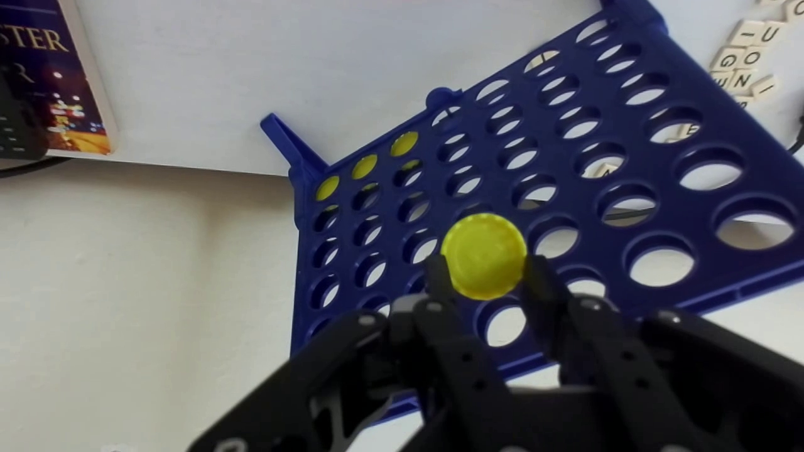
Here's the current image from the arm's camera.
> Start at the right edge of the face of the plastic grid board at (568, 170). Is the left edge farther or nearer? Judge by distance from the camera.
Farther
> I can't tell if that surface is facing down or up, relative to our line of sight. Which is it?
Up
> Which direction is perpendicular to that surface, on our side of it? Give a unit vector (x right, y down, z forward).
x=-0.55, y=-0.51, z=-0.66
